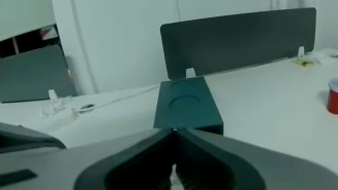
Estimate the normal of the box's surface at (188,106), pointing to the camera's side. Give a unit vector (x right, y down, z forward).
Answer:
x=-0.17, y=-0.84, z=-0.51
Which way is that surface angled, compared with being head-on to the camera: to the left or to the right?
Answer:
To the left
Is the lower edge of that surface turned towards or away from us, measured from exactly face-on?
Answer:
Towards us
